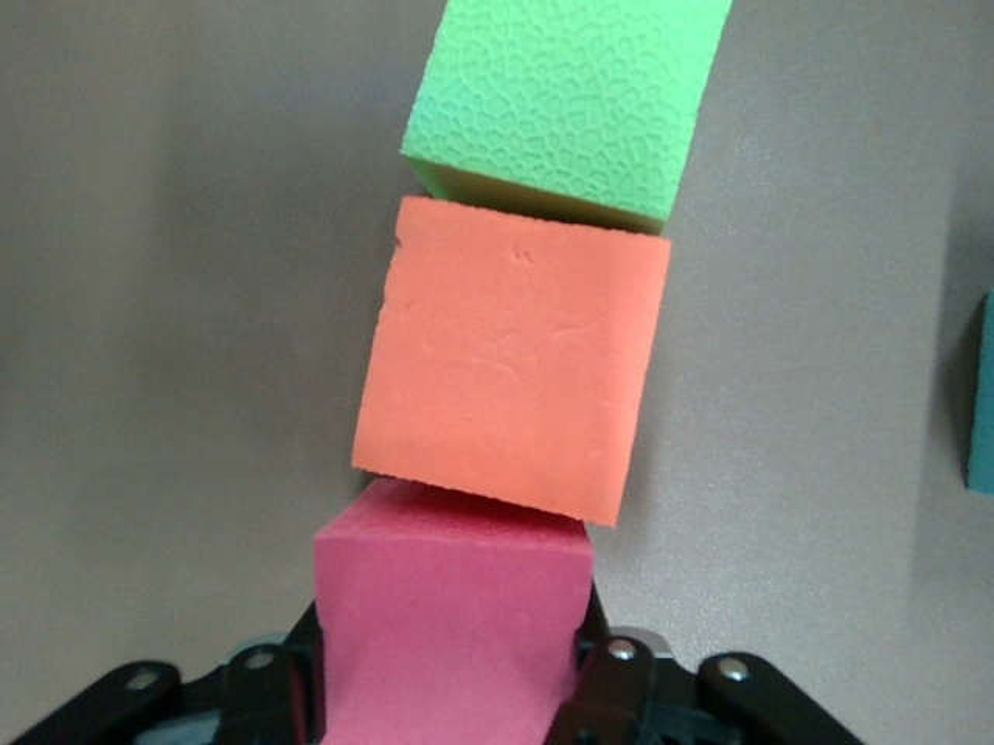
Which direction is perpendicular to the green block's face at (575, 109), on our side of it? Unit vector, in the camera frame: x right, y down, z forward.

[-0.11, -0.06, -0.99]

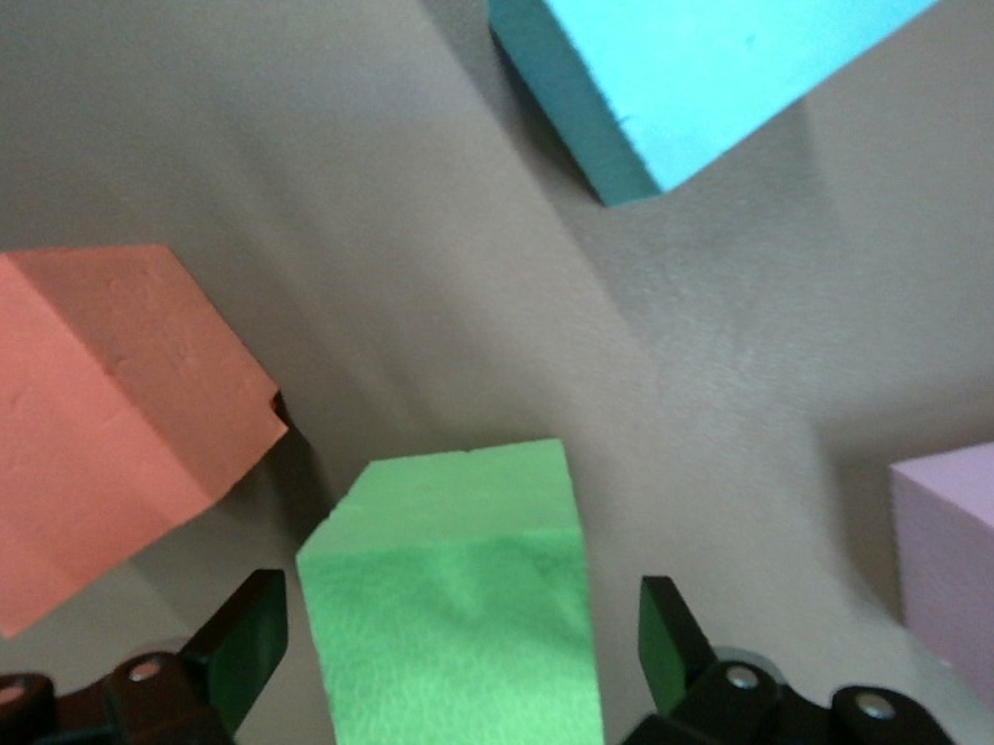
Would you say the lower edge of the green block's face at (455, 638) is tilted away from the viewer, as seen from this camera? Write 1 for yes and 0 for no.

1

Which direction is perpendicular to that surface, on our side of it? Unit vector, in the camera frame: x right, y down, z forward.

[-0.02, 0.20, -0.98]

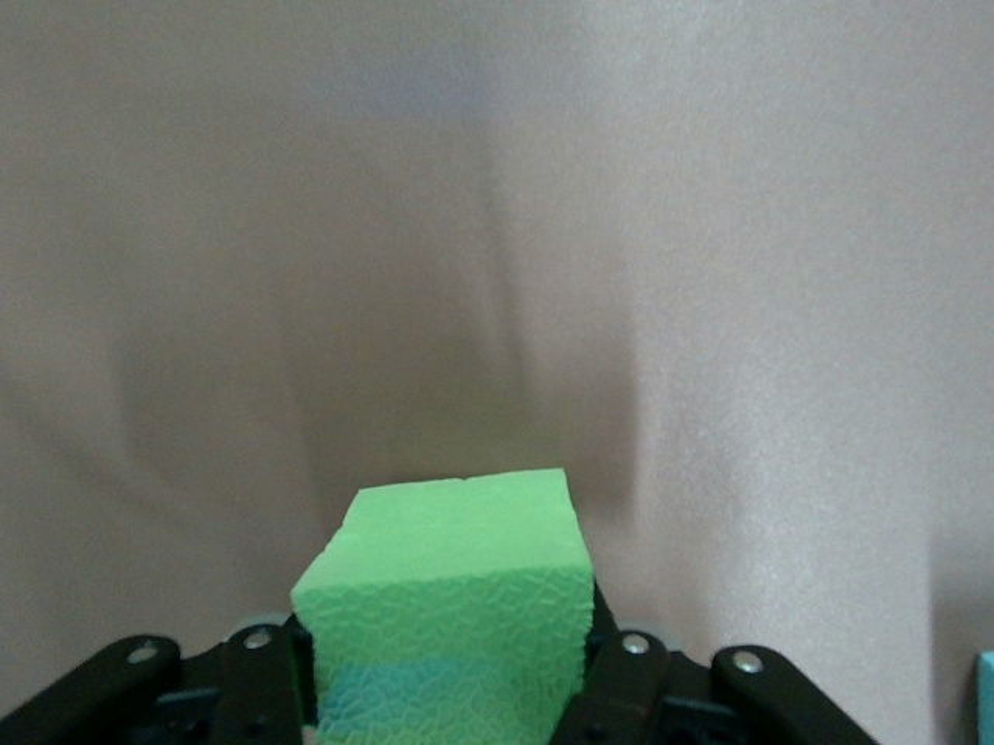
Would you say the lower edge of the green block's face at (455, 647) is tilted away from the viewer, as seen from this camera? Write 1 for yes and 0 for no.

1

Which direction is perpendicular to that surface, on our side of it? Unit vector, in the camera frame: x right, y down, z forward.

[0.01, 0.10, -1.00]

